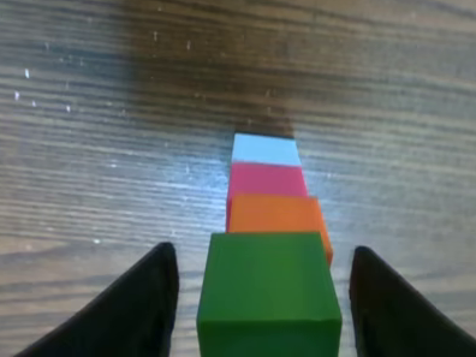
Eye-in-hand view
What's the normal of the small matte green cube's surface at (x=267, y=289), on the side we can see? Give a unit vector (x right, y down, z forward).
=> [0.00, -0.87, -0.49]
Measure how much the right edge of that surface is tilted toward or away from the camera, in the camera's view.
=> 3° away
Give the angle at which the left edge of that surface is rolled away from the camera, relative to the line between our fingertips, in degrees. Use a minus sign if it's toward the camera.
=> -4
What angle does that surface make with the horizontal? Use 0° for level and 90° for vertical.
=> 86°
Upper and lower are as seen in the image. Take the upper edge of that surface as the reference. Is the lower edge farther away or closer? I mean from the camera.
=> closer
